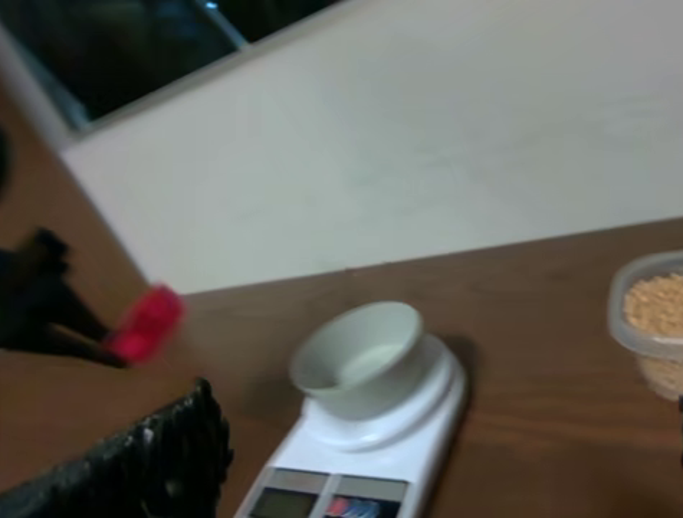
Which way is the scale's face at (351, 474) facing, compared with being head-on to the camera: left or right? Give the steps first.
Normal (right, down, forward): [-0.46, -0.80, -0.38]
Result: Left.

